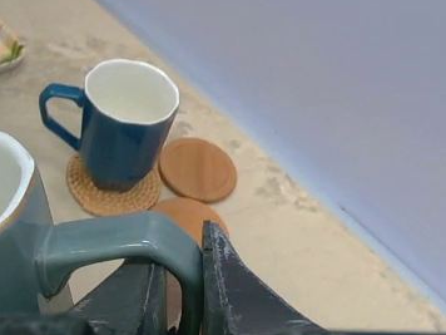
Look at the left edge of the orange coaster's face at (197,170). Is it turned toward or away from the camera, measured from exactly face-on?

toward

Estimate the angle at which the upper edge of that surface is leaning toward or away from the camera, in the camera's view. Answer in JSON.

{"direction": "away", "degrees": 41}

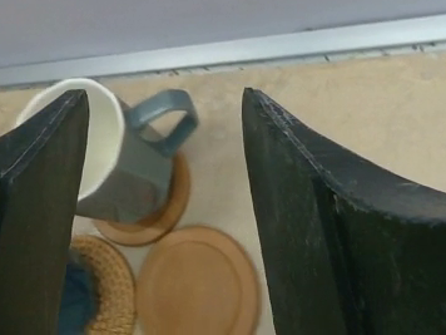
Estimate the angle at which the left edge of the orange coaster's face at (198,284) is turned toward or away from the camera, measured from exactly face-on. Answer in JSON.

{"direction": "away", "degrees": 21}

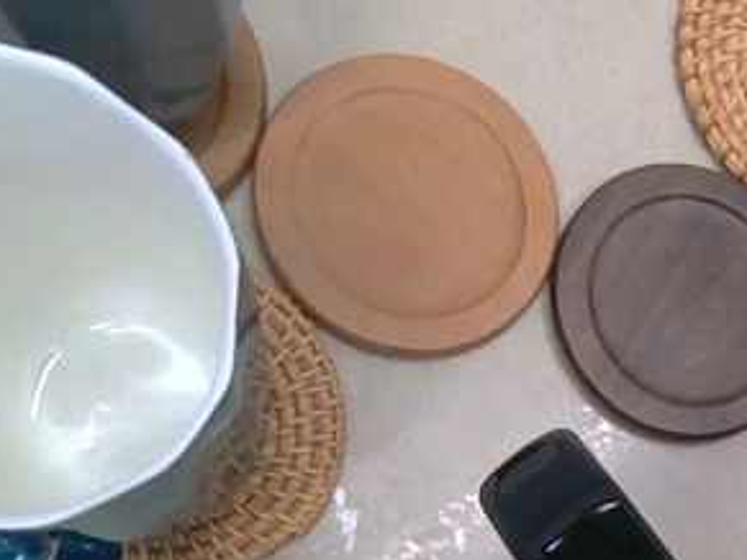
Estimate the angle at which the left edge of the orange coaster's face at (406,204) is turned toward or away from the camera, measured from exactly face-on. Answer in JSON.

{"direction": "toward", "degrees": 3}

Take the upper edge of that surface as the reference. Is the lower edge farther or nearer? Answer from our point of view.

nearer

